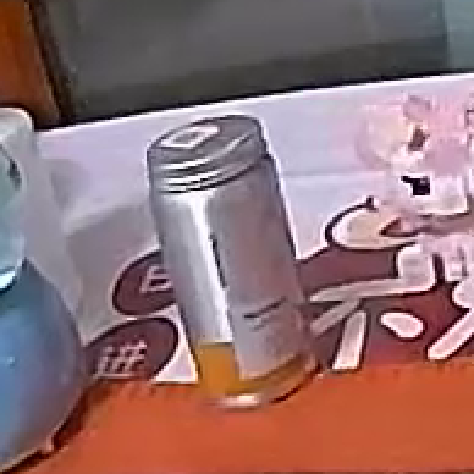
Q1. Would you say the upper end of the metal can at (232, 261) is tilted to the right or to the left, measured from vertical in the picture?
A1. Left

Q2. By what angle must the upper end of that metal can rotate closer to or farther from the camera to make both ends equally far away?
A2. Turn it 21° farther from the camera

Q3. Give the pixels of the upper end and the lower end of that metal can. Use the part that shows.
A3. (202, 120) and (265, 402)

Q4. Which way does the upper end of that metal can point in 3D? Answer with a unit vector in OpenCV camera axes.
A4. x=-0.23, y=-0.91, z=-0.34

